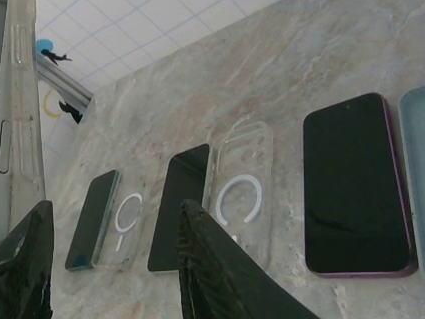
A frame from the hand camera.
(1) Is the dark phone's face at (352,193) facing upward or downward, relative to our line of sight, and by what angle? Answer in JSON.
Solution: {"direction": "up", "degrees": 28}
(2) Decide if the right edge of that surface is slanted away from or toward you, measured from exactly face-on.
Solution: Toward.
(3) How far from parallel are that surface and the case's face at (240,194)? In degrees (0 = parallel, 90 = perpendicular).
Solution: 1°.
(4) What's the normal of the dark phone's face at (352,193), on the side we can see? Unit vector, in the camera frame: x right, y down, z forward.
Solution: [-0.66, -0.47, -0.59]
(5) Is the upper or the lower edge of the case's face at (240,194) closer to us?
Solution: Lower.
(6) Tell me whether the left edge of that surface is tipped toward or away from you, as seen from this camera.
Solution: Away.
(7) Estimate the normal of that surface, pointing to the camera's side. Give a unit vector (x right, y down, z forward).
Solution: [-0.64, -0.48, -0.60]
